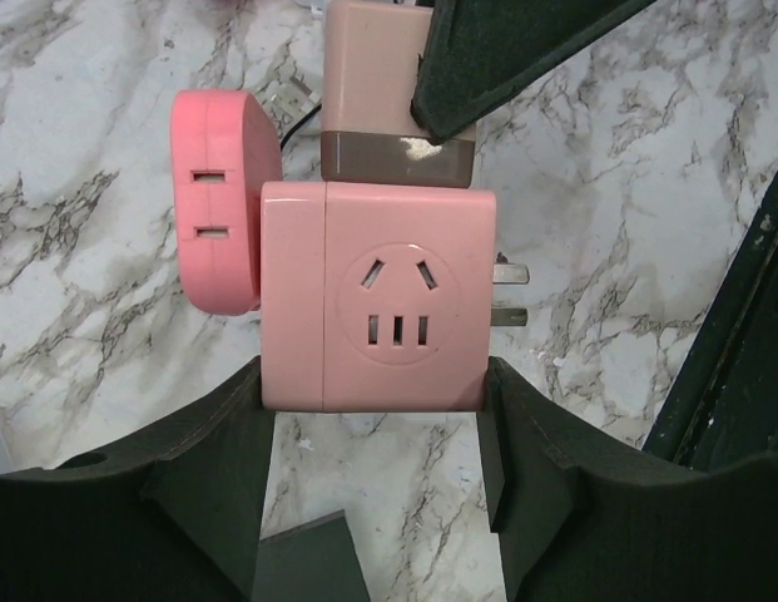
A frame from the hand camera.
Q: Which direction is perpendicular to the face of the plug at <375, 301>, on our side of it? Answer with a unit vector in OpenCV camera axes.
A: x=0.08, y=0.08, z=-0.99
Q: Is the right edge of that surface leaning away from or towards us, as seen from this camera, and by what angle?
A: Away by 3°.
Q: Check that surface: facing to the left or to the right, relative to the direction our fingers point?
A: Right.
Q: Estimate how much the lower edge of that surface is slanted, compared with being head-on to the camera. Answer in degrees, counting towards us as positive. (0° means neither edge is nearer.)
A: -5
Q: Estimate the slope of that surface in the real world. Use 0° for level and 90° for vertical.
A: 20°.
